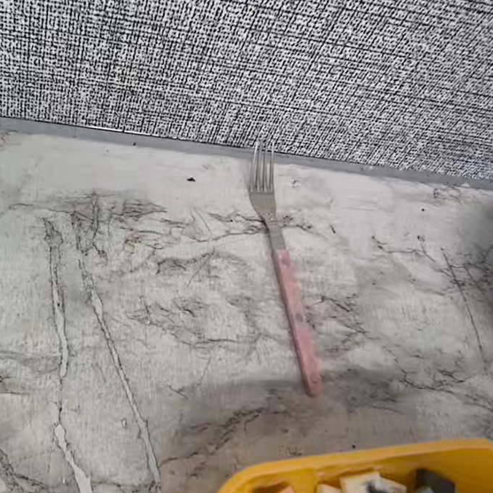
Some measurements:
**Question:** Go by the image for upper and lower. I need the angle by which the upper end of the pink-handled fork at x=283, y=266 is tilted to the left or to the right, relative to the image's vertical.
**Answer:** 15° left

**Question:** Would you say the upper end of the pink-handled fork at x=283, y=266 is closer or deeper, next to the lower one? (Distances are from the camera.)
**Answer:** deeper

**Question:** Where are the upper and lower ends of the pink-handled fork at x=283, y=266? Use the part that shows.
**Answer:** x=251, y=146 and x=317, y=395

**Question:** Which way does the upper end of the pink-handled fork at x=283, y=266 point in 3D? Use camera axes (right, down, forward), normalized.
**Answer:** x=-0.21, y=-0.88, z=0.42

